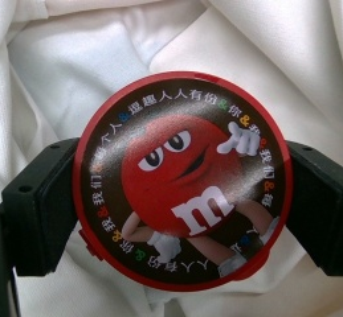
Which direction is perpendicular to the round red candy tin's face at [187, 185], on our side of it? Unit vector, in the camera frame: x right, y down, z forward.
x=0.08, y=-0.11, z=-0.99

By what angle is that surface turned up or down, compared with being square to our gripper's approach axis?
Up by 25°

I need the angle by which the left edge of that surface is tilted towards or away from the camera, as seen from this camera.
Towards by 8°

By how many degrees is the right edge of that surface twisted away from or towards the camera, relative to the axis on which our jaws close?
Away by 2°

